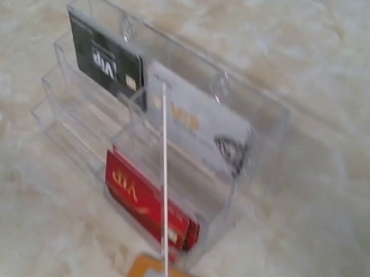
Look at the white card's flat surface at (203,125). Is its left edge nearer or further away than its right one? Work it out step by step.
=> Normal (right, down, forward): [-0.68, 0.42, -0.61]
Result: further away
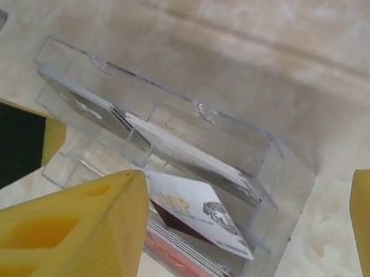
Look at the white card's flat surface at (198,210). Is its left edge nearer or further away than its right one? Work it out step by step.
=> Normal (right, down, forward): [-0.68, 0.58, -0.45]
Result: further away
